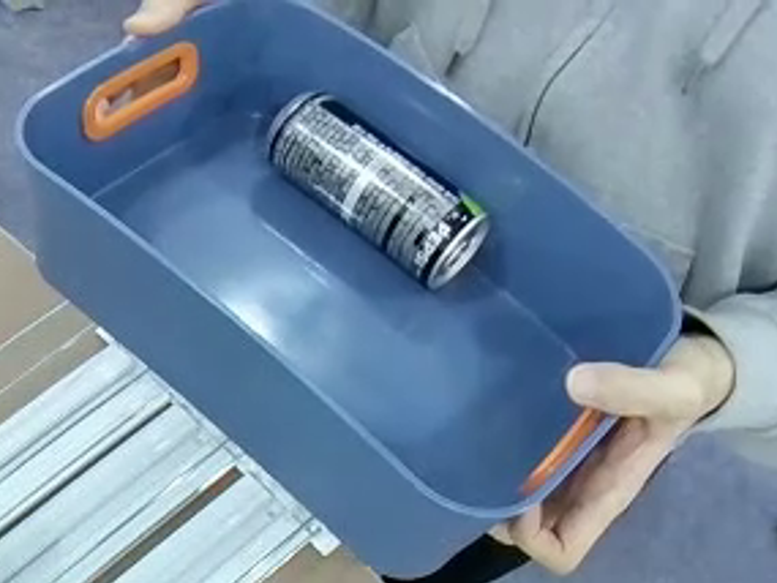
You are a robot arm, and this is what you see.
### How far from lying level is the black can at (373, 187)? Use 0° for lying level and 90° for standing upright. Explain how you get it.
Ends: right (468, 262); left (275, 116)
Axis, left to right (right, down, forward): (0.74, 0.62, -0.25)
Up: (0.25, -0.58, -0.77)
Result: 1 degree

